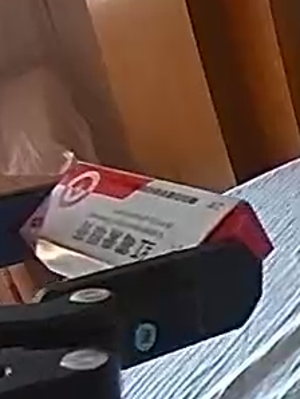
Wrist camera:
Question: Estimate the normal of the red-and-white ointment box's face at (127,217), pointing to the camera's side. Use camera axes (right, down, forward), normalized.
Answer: (-0.53, -0.66, -0.53)

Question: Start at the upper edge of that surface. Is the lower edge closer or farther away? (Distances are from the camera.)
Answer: Closer.

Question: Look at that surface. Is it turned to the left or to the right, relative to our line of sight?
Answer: Left.

